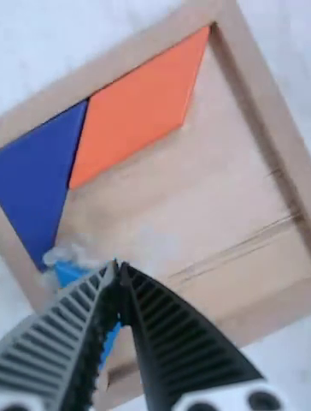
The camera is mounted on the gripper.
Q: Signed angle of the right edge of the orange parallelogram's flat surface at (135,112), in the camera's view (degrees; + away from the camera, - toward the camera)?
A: 0
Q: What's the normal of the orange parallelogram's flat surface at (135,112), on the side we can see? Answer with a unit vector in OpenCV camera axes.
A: x=0.05, y=0.17, z=-0.98
